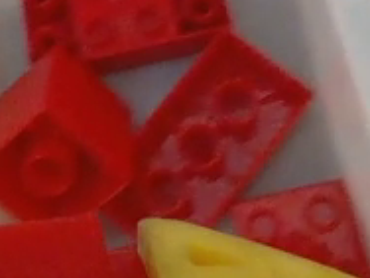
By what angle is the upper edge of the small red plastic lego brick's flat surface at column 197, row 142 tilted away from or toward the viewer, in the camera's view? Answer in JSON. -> {"direction": "away", "degrees": 5}
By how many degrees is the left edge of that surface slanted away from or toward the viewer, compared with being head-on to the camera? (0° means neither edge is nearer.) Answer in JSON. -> {"direction": "away", "degrees": 3}
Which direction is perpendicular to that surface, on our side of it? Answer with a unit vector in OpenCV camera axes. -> x=-0.08, y=-0.09, z=-0.99
